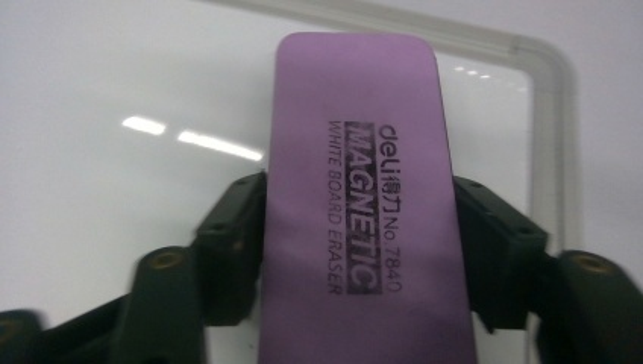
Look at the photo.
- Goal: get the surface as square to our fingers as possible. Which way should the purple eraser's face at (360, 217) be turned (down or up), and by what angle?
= turn it 32 degrees down
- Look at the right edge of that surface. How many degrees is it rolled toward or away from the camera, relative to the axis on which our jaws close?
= 2 degrees away
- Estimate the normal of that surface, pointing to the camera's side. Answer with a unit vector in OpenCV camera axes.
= x=0.04, y=-0.23, z=-0.97
